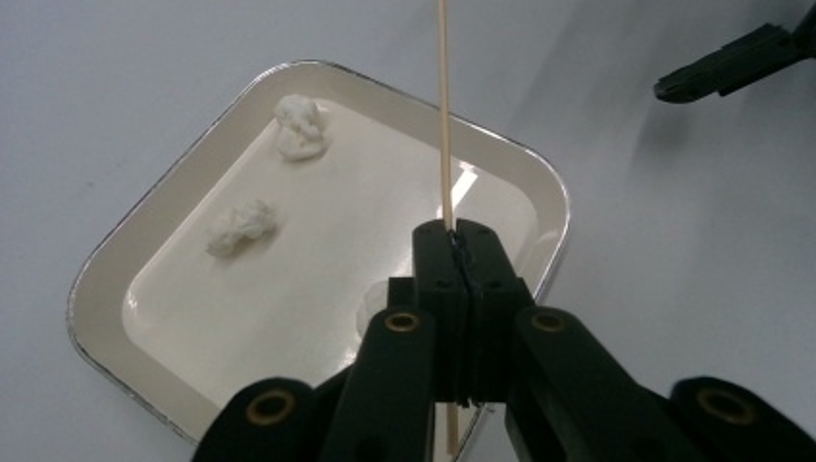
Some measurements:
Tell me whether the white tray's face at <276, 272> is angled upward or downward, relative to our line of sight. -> up
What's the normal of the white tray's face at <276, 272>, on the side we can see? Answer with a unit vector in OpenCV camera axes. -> (-0.03, -0.39, -0.92)
